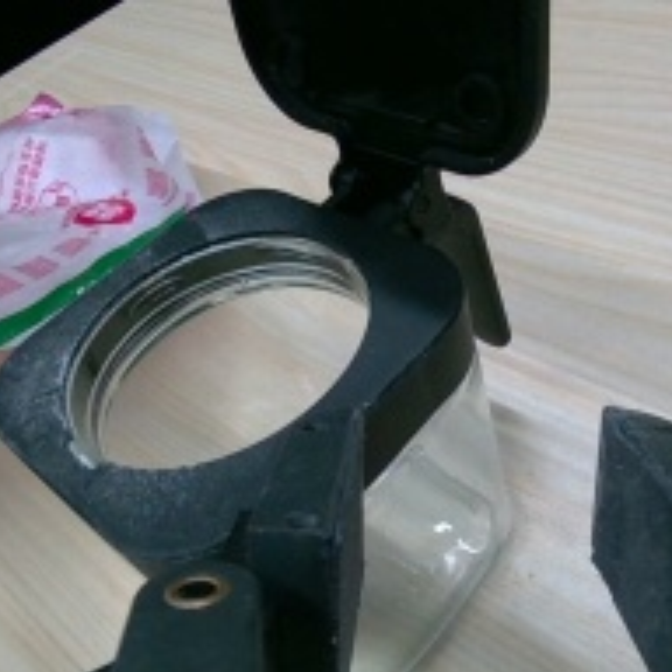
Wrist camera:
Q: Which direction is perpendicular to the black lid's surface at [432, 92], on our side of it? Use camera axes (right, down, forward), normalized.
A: [-0.72, 0.46, -0.51]
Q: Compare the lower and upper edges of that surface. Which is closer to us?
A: The upper edge
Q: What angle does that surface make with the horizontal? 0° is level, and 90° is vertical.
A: 77°
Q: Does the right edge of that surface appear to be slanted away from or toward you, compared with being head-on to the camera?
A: Toward me
